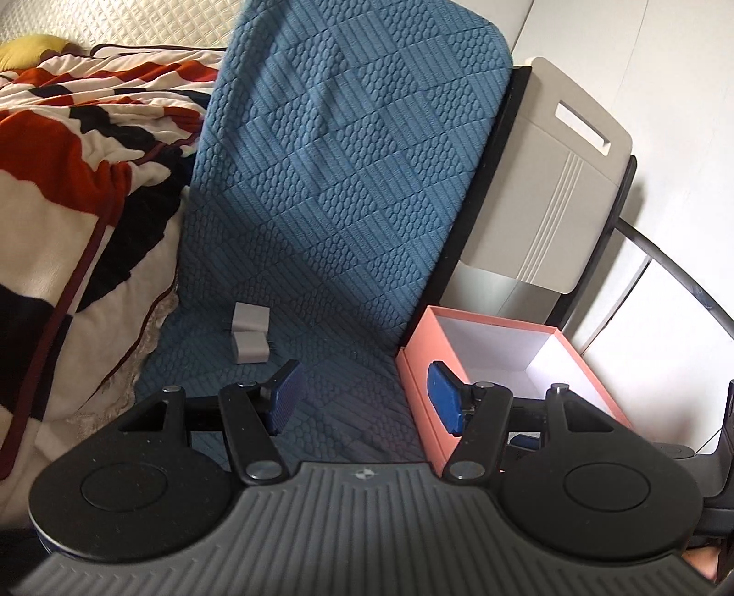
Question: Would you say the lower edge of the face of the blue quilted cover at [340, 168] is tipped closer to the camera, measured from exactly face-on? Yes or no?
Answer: No.

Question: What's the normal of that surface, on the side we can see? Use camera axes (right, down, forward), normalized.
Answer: (0.14, 0.51, -0.85)

